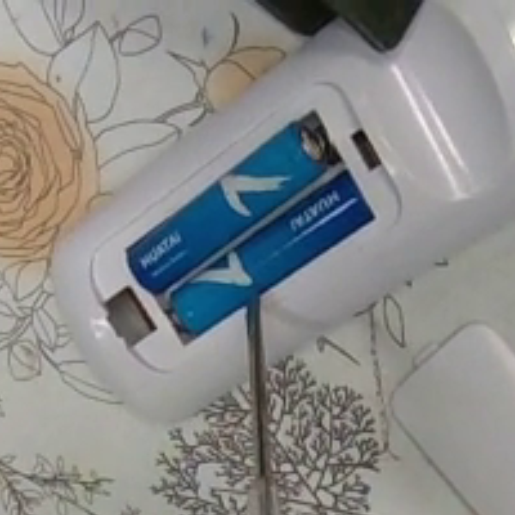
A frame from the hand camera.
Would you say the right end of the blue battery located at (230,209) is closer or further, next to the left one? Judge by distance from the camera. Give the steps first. Ends: right (327,138); left (136,277)
Axis, left to right (right, down, forward): (0.80, -0.52, -0.29)
Result: Closer
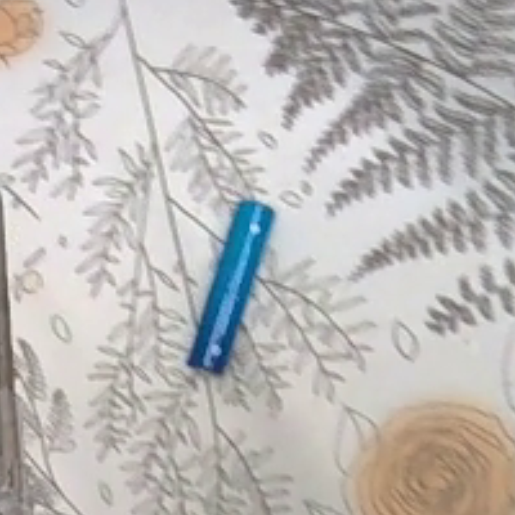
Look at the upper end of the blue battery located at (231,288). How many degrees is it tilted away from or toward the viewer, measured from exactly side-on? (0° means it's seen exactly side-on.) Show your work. Ends: upper (258,202); lower (205,370)
Axis, lower to upper (right, down, forward): (0.28, -0.93, 0.23)
Result: Away by 11 deg
